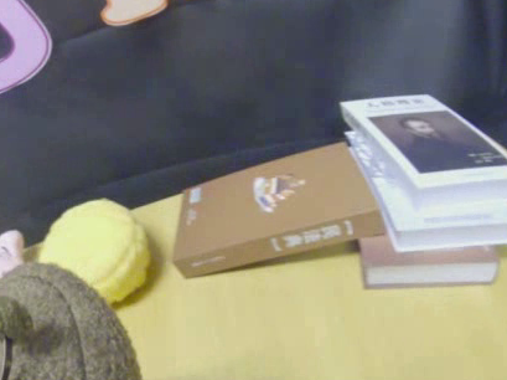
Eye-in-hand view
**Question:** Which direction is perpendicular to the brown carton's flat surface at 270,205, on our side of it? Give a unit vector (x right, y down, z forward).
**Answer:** x=-0.37, y=-0.76, z=-0.54

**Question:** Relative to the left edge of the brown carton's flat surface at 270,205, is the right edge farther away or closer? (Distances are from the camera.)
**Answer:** closer

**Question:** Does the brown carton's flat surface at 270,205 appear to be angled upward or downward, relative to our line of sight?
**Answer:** up

